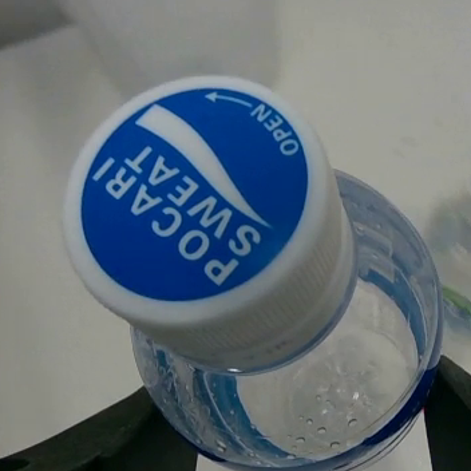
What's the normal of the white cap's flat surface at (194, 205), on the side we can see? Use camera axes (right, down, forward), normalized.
[-0.26, -0.40, -0.88]
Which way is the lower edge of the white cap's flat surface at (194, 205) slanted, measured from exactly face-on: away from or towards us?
Towards us
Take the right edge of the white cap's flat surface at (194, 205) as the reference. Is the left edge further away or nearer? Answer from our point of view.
Further away
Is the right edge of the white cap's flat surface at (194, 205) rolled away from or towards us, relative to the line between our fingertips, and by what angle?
7° towards us
